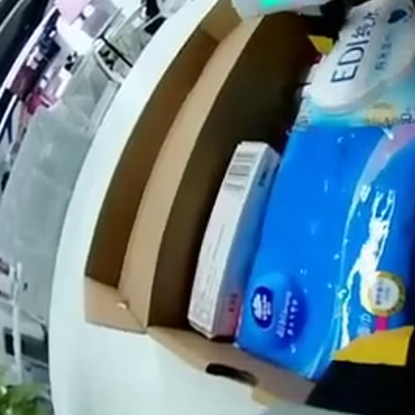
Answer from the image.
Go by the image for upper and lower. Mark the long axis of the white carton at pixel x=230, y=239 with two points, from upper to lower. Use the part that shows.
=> x=259, y=142 and x=213, y=338
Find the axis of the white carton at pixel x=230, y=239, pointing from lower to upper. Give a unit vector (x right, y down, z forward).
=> (0.30, -0.94, 0.15)
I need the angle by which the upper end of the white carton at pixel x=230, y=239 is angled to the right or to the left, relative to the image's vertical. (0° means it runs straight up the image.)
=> right by 13°
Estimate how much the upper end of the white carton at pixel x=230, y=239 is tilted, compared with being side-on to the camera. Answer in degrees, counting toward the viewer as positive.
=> -5
